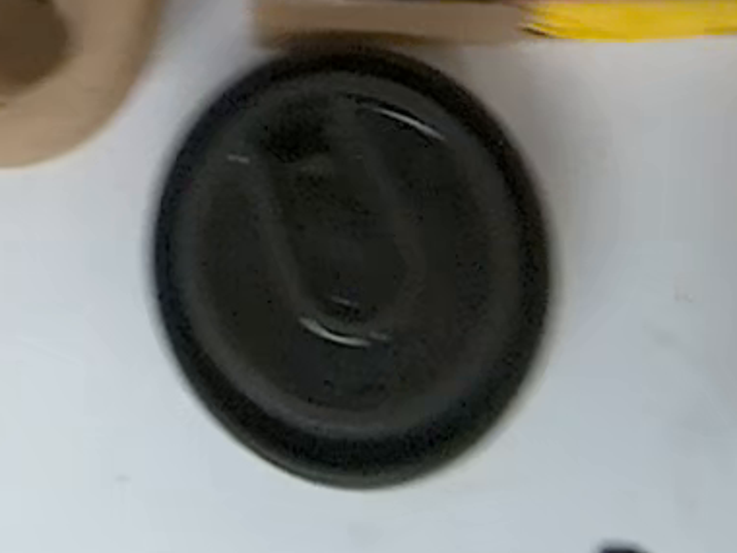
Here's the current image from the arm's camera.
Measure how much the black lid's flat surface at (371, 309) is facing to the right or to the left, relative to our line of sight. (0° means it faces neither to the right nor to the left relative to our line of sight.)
0°
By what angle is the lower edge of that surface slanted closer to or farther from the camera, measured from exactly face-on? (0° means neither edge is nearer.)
7° closer to the camera
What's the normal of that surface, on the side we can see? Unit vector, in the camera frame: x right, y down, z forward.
[-0.01, -0.14, -0.99]
